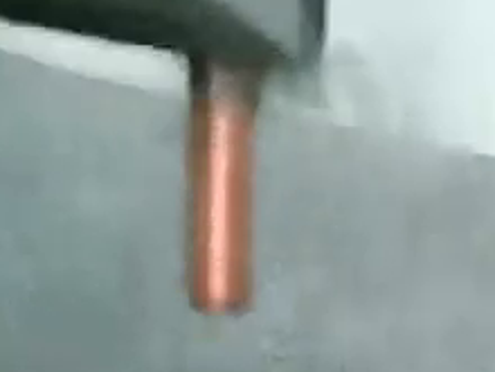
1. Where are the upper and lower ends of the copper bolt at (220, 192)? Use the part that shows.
(223, 65) and (217, 313)
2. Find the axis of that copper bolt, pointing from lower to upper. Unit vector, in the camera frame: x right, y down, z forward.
x=0.08, y=-0.98, z=0.20
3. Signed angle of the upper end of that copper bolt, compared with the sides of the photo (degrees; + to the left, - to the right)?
-1
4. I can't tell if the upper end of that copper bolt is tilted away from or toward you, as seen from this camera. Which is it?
Away from me
